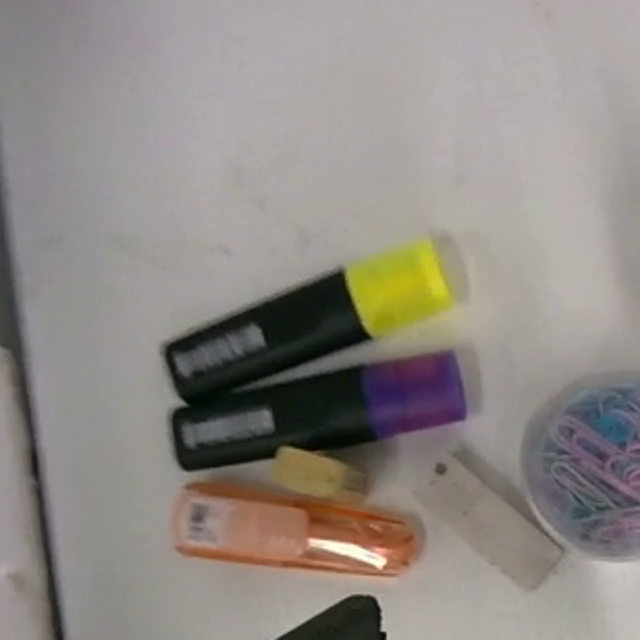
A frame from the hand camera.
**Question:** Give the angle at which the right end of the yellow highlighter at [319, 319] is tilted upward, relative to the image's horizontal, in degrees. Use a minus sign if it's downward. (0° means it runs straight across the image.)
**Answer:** 21

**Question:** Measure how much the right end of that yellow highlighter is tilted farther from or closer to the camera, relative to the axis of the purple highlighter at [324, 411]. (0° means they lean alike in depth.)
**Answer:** Farther by 4°

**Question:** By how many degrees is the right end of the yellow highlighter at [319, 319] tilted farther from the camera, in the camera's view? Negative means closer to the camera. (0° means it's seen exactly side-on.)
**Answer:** -15

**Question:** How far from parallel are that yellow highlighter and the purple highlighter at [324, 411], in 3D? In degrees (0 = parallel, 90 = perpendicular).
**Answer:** 10°

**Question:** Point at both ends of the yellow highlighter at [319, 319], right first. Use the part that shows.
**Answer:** [459, 264] and [169, 377]

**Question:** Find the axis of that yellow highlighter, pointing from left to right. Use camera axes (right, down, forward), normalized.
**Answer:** x=0.89, y=-0.38, z=-0.25

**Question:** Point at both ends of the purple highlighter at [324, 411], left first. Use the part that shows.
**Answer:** [171, 440] and [465, 384]

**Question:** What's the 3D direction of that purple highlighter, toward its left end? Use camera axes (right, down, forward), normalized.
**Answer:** x=-0.93, y=0.21, z=0.31

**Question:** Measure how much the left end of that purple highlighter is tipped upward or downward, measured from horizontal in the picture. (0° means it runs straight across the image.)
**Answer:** Down by 11°

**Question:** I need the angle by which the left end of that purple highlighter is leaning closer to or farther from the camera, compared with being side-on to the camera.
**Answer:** Farther by 19°

